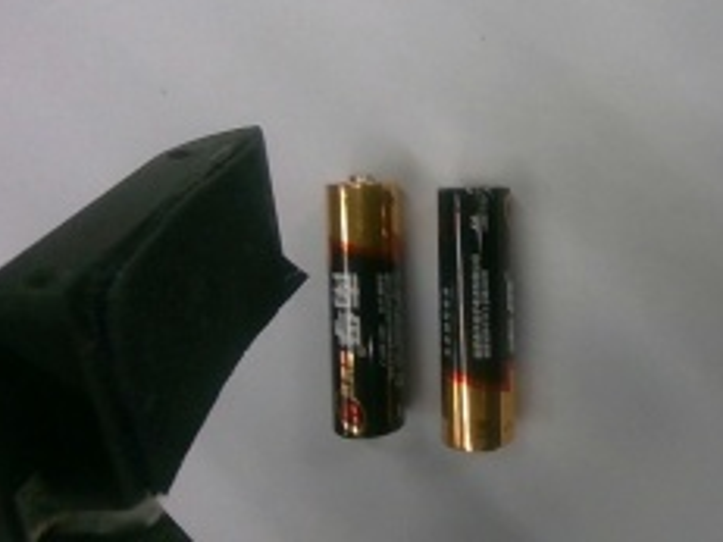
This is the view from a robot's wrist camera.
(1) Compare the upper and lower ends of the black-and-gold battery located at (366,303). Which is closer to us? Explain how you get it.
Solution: Ends: lower (365,437); upper (368,176)
Axis, upper to lower (right, down, forward): x=0.00, y=0.99, z=0.11
Result: Upper
